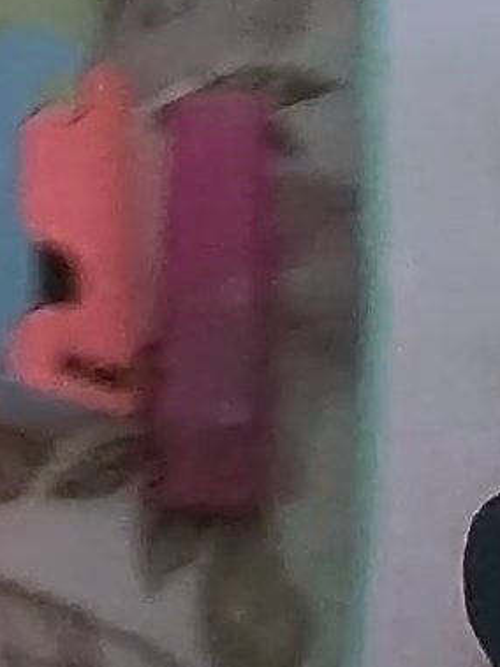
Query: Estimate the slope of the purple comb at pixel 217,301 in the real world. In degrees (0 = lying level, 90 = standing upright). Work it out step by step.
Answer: Ends: lower 212,514; upper 216,87
Axis, upper to lower (right, down, forward): (0.01, 0.93, -0.36)
Up: (-0.07, -0.35, -0.94)
Result: 1 degree.
